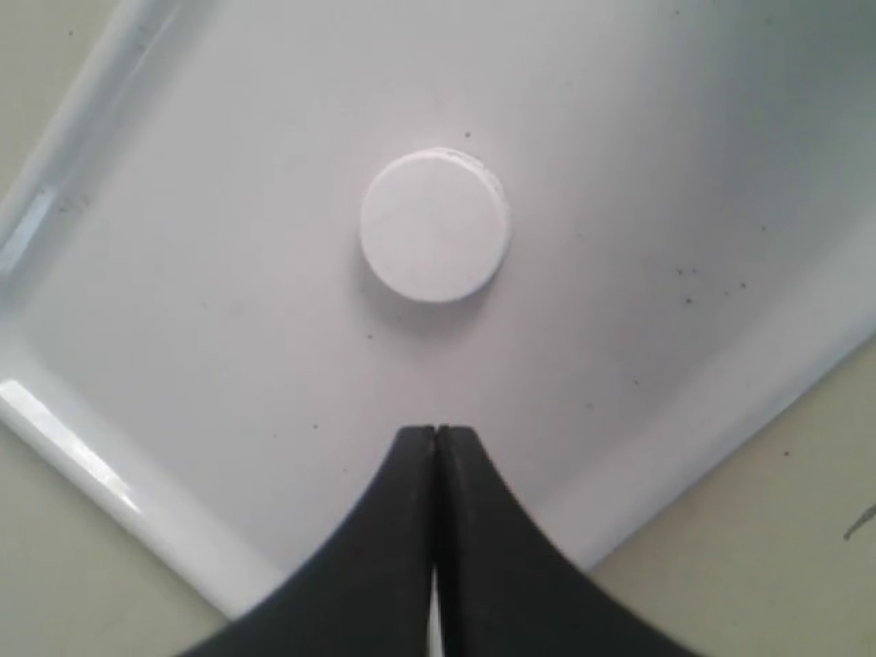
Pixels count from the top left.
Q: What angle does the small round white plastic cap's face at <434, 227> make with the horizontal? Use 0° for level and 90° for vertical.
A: 1°
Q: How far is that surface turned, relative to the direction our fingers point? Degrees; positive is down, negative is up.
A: -7
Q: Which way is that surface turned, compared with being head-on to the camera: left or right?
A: left
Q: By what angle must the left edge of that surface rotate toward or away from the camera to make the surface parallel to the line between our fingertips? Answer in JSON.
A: {"turn": "toward", "degrees": 10}
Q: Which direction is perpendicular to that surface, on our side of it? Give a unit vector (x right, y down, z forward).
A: x=-0.17, y=0.27, z=-0.95
